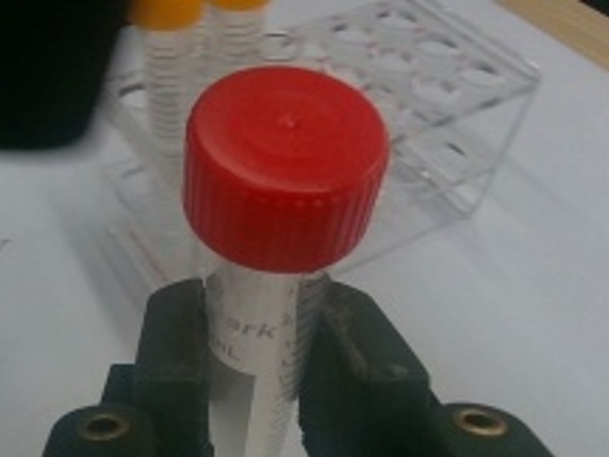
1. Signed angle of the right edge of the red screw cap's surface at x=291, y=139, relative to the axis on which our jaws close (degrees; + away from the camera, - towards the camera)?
3
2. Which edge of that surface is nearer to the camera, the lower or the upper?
lower
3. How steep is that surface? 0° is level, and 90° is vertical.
3°
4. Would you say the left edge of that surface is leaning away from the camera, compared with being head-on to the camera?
nope
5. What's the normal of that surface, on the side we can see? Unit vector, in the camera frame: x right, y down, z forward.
(0.17, -0.70, -0.70)
